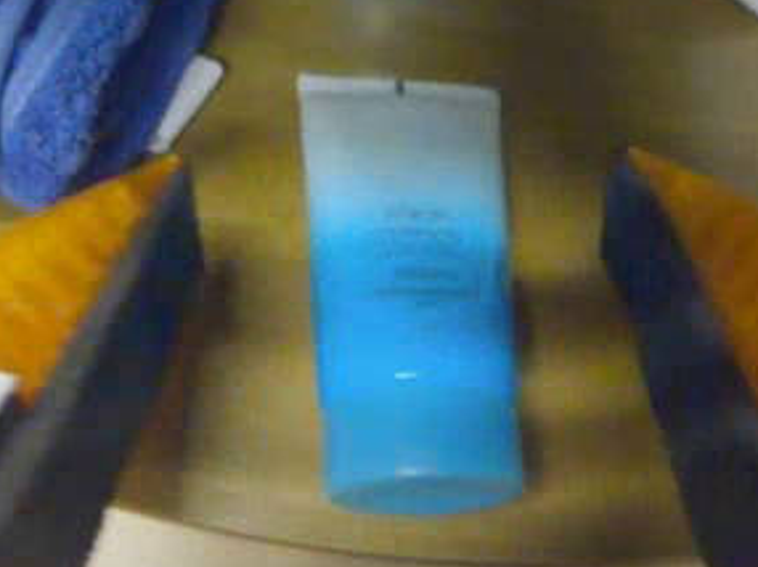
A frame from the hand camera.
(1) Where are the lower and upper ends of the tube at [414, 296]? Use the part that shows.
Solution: [418, 514] and [410, 71]
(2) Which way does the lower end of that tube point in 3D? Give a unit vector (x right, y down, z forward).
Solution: [-0.02, 0.84, -0.54]
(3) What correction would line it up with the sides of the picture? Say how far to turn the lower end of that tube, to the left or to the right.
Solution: turn it 1° left
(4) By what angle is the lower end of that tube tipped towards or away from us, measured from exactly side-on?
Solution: 35° towards
